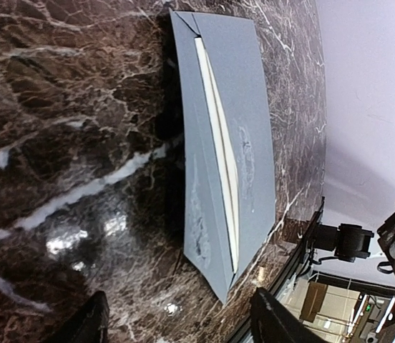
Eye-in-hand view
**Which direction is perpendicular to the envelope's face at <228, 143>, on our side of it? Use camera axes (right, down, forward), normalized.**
(0.81, 0.10, -0.58)

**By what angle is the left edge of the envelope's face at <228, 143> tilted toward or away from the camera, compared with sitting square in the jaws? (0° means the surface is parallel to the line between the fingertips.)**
Toward the camera by 49 degrees

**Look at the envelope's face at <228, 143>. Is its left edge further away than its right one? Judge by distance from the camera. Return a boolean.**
False

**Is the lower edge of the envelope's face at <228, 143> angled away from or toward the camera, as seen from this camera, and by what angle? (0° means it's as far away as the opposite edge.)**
Away from the camera by 4 degrees

